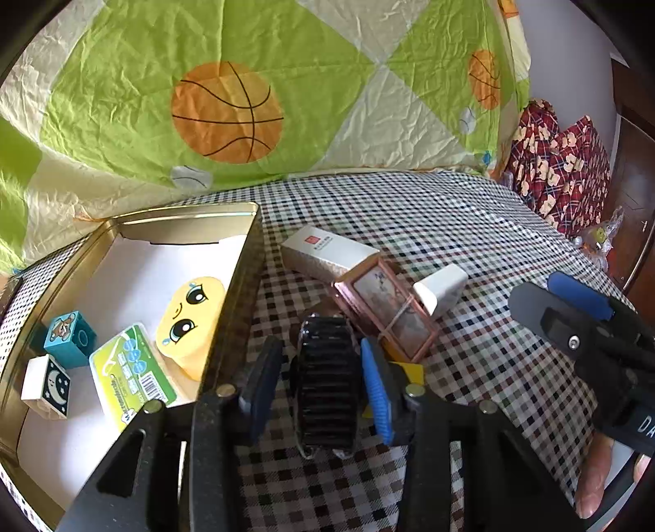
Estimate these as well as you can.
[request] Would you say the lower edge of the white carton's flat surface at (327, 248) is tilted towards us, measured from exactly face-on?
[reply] yes
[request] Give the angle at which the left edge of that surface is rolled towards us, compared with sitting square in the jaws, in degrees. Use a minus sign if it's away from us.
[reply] 0
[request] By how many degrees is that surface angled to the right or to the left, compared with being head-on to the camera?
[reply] 3 deg to the right
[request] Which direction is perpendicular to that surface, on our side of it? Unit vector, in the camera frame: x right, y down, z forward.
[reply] x=0.03, y=-0.78, z=-0.63
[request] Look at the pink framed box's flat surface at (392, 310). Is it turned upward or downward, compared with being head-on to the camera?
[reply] upward
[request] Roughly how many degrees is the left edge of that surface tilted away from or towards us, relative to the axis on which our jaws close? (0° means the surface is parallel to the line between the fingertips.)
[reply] 17 deg towards us
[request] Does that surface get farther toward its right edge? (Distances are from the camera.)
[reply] yes
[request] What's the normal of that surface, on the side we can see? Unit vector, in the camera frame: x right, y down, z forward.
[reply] x=0.34, y=-0.44, z=-0.83
